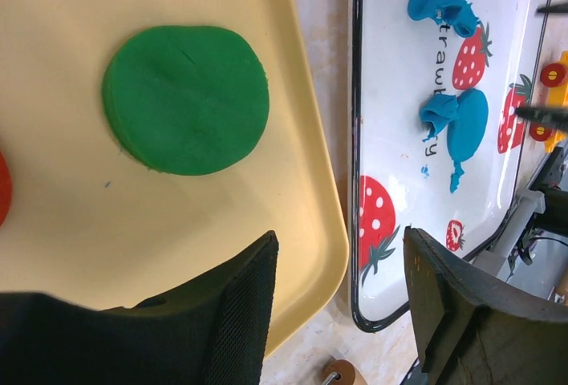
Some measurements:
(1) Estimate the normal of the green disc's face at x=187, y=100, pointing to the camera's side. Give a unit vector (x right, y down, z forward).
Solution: [0.59, 0.26, -0.76]
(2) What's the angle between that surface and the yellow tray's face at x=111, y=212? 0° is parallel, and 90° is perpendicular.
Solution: 2 deg.
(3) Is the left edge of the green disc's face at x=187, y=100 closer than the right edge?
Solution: Yes.
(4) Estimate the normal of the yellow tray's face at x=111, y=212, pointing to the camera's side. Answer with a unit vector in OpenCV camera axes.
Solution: [0.57, 0.27, -0.78]
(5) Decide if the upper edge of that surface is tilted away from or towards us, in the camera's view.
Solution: Towards us.
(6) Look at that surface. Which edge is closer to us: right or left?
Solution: The left edge.
